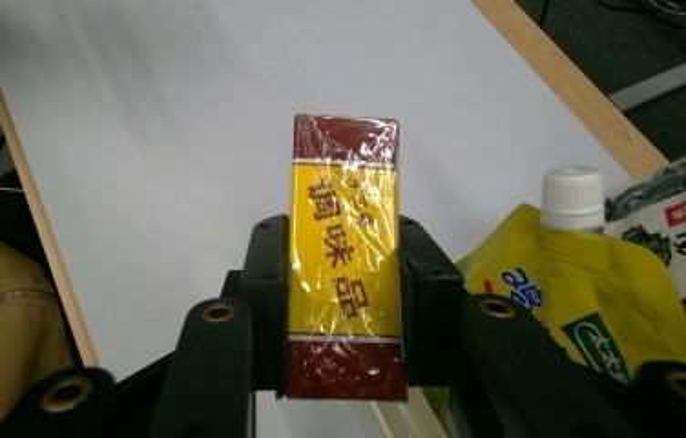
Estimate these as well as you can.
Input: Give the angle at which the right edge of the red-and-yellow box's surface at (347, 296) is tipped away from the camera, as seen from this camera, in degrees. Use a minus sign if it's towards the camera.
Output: 7
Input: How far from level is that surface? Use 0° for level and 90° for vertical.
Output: 7 degrees
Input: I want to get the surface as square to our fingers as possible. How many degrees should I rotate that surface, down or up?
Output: turn it 33 degrees down
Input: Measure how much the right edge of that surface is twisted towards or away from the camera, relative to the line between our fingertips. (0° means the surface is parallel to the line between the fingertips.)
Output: 0 degrees
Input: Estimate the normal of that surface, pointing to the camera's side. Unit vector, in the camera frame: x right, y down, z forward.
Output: (0.12, -0.26, -0.96)
